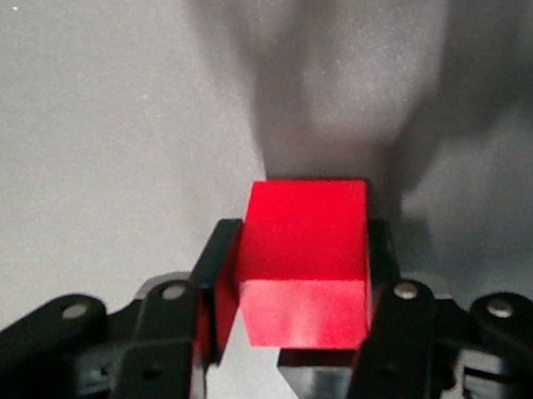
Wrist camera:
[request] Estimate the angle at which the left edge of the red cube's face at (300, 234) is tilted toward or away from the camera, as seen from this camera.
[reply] away by 4°
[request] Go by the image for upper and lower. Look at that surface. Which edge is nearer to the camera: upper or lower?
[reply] lower
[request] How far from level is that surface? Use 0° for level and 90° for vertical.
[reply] 88°
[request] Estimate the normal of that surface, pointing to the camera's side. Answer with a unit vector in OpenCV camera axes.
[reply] (-0.10, -0.65, -0.75)
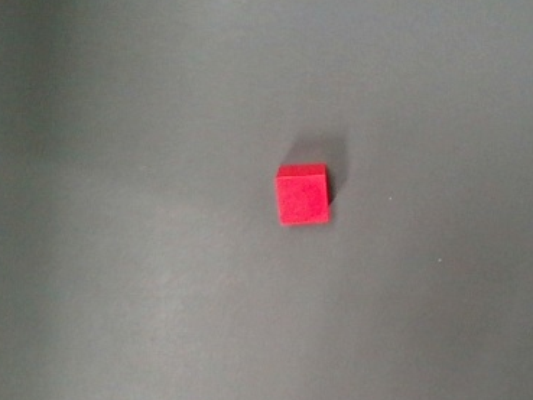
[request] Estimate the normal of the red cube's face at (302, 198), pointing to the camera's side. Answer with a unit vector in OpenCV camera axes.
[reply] (-0.04, 0.28, -0.96)
